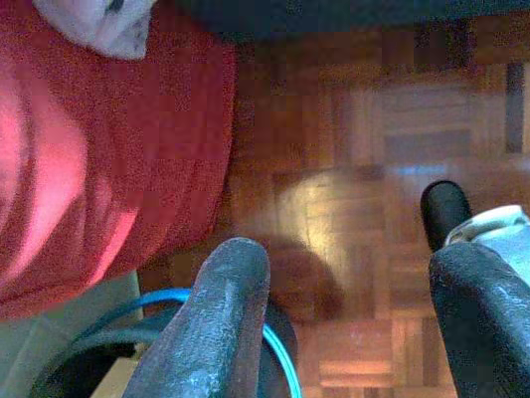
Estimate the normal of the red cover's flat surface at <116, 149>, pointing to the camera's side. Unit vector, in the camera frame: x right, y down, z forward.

x=0.93, y=0.12, z=-0.35

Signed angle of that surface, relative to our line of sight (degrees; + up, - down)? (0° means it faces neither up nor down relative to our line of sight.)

-6

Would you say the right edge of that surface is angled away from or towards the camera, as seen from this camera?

away

